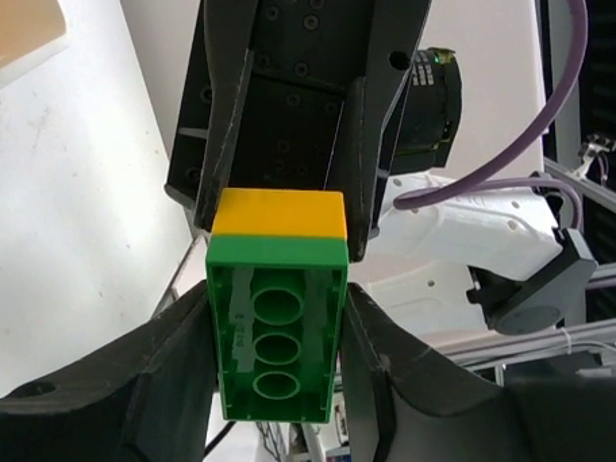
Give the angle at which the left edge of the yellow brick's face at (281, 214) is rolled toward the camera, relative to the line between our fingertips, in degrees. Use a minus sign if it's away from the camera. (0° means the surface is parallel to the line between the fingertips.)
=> 2
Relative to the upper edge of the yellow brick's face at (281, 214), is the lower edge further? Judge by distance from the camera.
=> No.
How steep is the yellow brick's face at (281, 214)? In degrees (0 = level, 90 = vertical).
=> 77 degrees.
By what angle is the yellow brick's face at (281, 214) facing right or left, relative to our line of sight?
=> 0 degrees.
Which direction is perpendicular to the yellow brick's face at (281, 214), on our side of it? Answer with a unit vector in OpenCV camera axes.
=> (0.03, -0.76, -0.65)
